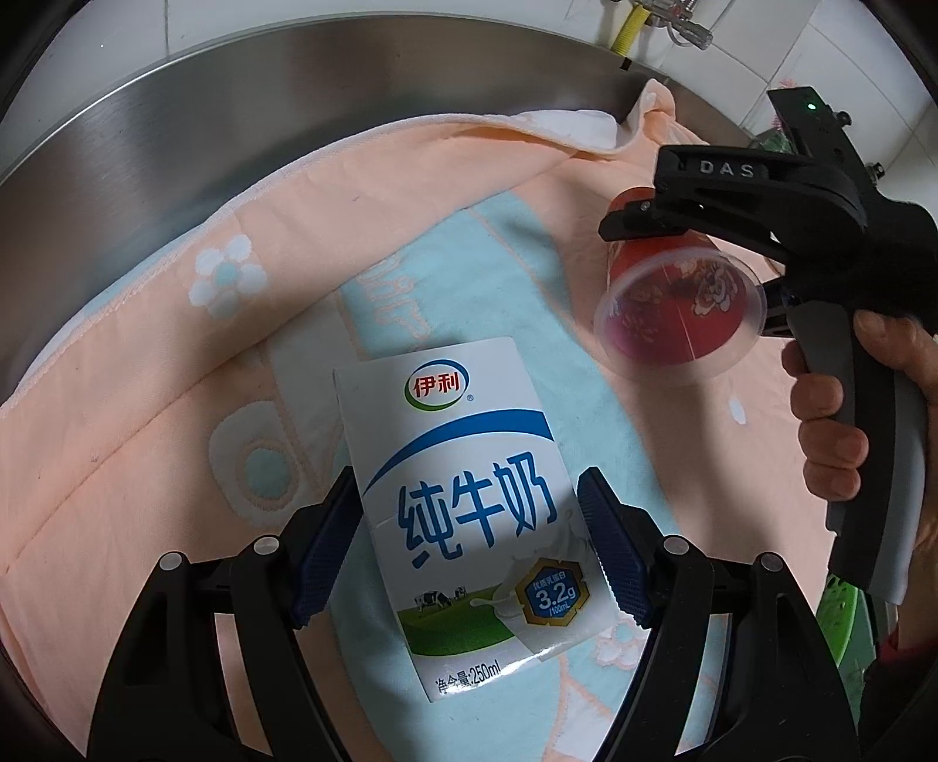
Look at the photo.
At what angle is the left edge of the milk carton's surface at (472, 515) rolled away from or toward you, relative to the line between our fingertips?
toward by 8°
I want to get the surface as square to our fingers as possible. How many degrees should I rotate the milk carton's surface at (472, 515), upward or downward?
turn it down by 39°
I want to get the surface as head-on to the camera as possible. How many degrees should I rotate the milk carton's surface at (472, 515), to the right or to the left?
turn it left by 9°
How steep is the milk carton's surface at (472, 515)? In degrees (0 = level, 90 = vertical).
5°
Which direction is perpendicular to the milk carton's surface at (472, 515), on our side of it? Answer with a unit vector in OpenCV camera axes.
x=0.15, y=-0.39, z=-0.91
